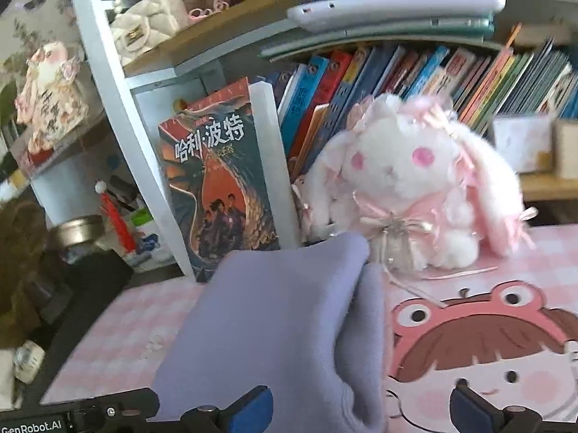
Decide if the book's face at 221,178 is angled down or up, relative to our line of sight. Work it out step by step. Normal (right, down, forward): [-0.55, 0.23, -0.80]
Result: down
